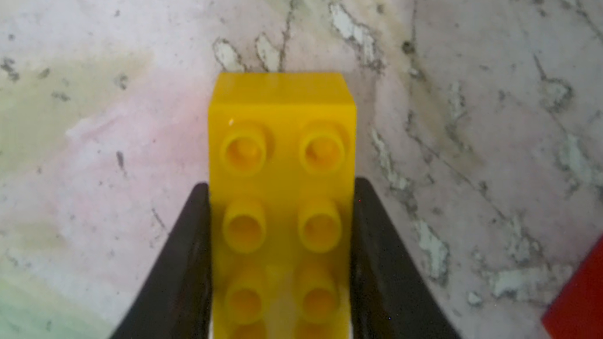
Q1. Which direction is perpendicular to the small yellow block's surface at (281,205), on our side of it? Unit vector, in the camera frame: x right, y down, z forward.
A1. [0.09, 0.45, -0.89]

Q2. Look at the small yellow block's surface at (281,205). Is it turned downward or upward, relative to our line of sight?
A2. down

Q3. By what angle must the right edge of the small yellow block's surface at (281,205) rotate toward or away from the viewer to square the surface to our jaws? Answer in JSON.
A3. {"turn": "toward", "degrees": 2}

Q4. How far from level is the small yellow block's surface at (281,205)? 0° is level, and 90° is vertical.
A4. 6 degrees

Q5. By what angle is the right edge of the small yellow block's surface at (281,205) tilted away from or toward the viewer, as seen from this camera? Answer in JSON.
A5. {"direction": "away", "degrees": 3}

